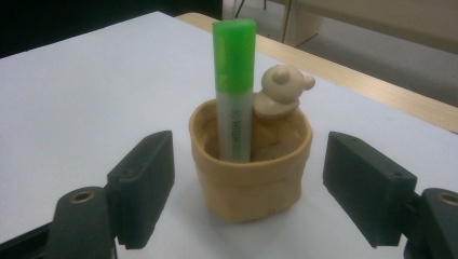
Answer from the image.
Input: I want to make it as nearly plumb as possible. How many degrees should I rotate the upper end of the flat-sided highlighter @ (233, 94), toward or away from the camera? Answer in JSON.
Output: {"turn": "toward", "degrees": 8}
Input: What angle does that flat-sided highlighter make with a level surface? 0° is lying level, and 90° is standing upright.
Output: 82 degrees
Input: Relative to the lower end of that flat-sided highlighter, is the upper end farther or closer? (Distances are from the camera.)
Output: closer
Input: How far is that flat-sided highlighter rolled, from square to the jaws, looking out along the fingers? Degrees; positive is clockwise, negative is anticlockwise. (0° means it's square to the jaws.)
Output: -2
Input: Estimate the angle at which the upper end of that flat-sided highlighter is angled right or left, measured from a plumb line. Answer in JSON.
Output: {"direction": "left", "degrees": 3}
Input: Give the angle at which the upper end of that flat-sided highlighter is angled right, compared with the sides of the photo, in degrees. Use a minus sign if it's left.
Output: 0
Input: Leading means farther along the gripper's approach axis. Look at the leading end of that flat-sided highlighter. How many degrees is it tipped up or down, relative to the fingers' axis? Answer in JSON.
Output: {"direction": "down", "degrees": 69}
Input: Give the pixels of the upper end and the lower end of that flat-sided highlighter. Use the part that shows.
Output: (233, 19) and (234, 162)
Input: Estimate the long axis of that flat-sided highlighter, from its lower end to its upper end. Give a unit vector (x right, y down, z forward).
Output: x=-0.02, y=-0.79, z=-0.62
